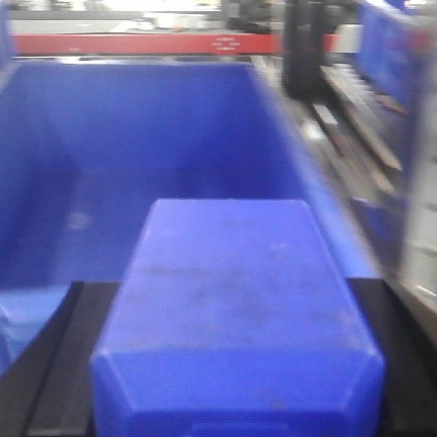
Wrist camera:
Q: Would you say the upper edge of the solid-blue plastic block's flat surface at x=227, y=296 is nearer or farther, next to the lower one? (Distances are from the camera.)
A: Farther
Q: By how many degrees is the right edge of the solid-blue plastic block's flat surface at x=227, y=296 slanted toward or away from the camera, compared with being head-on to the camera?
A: Away by 1°
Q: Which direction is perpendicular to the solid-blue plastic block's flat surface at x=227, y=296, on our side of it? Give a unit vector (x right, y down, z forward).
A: [0.00, -0.90, -0.43]
